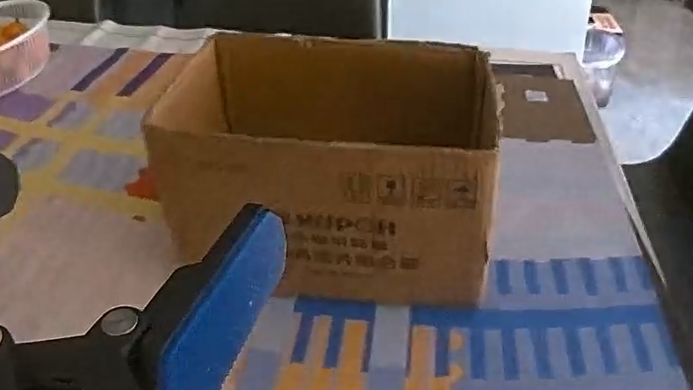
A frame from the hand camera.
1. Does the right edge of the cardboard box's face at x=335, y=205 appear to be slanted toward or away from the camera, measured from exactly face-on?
Toward.
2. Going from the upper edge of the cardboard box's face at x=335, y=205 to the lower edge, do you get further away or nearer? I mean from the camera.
Further away.
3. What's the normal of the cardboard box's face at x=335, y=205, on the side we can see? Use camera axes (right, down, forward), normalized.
(-0.16, 0.66, -0.74)
